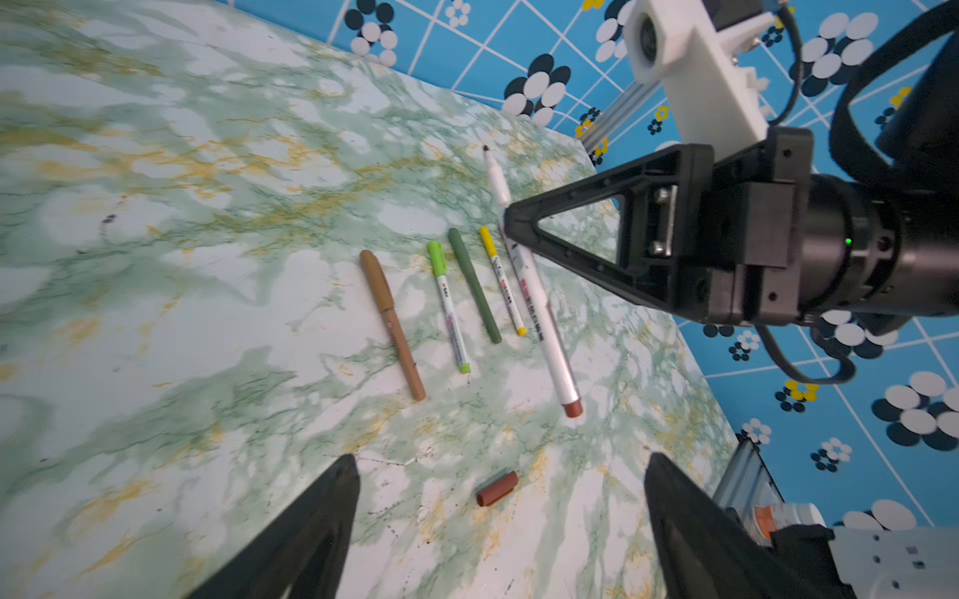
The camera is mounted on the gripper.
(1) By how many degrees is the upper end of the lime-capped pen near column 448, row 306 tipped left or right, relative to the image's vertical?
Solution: 14 degrees left
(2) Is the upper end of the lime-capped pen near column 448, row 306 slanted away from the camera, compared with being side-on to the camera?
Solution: Yes
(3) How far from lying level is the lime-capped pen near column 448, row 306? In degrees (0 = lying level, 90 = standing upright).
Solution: 1 degree
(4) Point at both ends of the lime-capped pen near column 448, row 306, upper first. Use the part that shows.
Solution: column 432, row 240 and column 464, row 373
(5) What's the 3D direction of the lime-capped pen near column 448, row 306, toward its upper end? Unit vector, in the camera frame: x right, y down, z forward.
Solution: [-0.27, -0.92, 0.29]
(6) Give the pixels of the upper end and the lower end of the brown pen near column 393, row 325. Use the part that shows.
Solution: column 365, row 249 and column 421, row 400
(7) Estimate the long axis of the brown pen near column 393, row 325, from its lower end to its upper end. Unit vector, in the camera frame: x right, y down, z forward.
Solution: [-0.41, -0.90, 0.15]
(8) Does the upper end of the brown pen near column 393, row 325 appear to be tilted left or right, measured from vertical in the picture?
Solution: Left
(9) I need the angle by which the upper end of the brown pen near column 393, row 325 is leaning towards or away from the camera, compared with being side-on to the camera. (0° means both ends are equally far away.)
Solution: 11 degrees away from the camera
